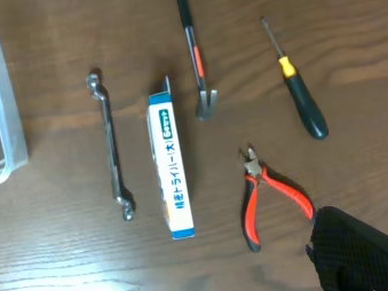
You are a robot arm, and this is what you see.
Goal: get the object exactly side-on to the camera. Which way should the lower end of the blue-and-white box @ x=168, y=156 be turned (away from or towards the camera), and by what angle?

turn it towards the camera by 3 degrees

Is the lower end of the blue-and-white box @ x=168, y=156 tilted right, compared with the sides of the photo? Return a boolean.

true

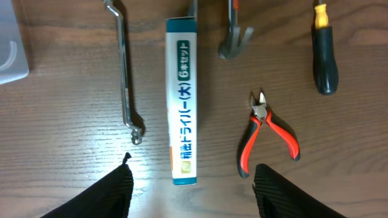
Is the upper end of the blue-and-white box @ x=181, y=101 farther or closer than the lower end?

closer

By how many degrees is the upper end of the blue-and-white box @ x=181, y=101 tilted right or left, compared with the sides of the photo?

left by 1 degree

